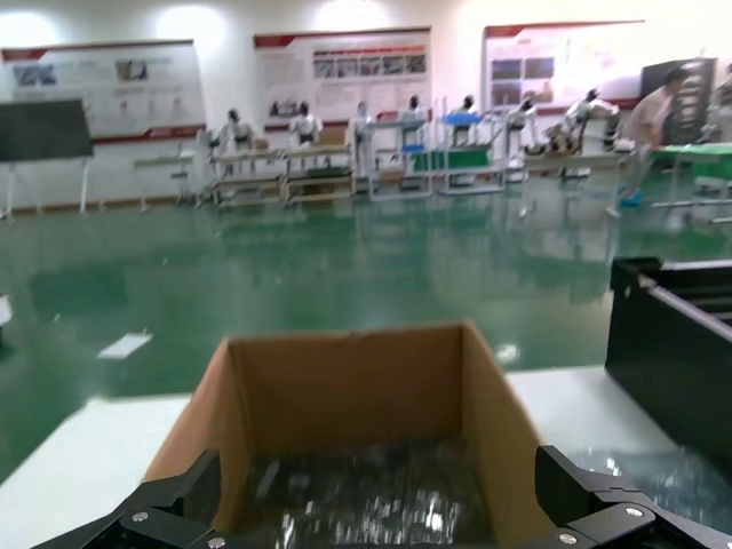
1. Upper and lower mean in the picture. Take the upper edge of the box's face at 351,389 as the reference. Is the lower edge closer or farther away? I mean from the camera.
Farther away
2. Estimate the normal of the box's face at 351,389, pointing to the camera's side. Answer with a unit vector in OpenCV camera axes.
x=0.02, y=0.31, z=-0.95
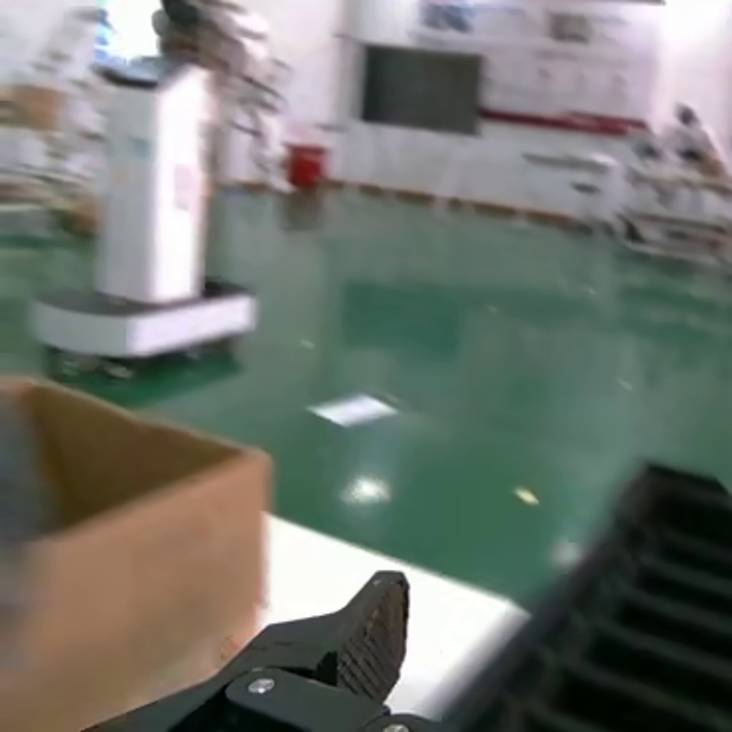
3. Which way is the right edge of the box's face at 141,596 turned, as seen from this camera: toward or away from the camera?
Away
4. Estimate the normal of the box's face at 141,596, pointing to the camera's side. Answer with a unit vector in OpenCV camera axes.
x=0.77, y=0.24, z=-0.59
